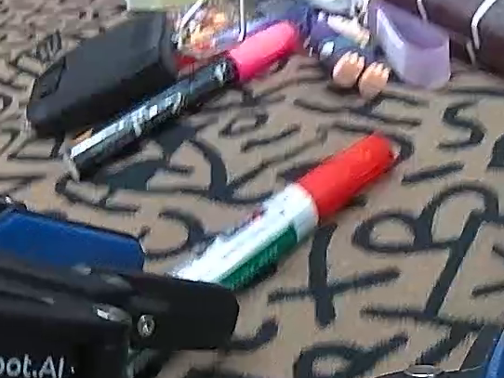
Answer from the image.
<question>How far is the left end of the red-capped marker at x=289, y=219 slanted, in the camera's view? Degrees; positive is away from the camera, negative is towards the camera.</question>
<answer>-29</answer>
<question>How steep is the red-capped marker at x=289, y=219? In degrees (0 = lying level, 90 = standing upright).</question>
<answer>1°.</answer>
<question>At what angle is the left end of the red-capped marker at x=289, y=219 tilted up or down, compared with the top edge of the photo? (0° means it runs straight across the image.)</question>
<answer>38° down.</answer>
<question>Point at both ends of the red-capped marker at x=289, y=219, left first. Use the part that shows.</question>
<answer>x=190, y=298 and x=390, y=142</answer>
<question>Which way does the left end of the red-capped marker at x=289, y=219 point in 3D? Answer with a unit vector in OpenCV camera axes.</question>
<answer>x=-0.73, y=0.51, z=-0.45</answer>
